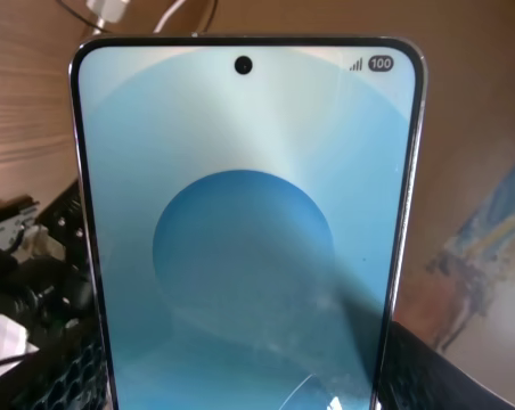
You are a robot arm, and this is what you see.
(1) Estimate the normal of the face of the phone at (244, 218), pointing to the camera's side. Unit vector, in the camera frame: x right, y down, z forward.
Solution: (0.03, 0.30, -0.95)
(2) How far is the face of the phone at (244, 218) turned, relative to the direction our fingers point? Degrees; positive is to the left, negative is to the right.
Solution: 0
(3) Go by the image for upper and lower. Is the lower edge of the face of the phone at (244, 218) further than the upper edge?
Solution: Yes
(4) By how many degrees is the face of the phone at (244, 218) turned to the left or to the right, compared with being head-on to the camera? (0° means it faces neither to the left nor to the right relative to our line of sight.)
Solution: 0°
